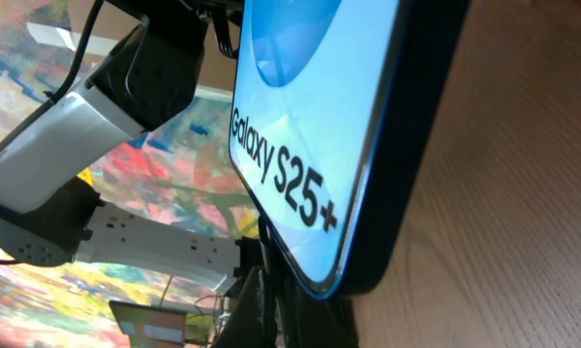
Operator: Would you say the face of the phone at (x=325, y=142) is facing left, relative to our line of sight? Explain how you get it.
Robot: Normal (right, down, forward): x=-0.91, y=-0.08, z=-0.40
Result: yes
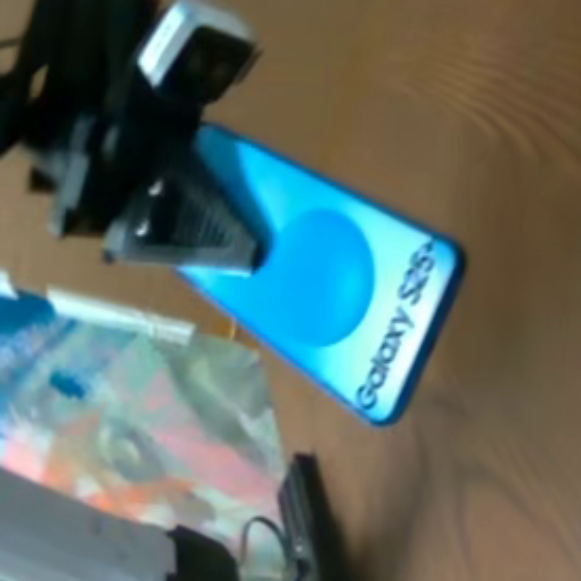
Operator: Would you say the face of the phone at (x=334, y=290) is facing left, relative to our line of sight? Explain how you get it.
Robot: Normal (right, down, forward): x=-0.67, y=-0.02, z=-0.74
Result: yes
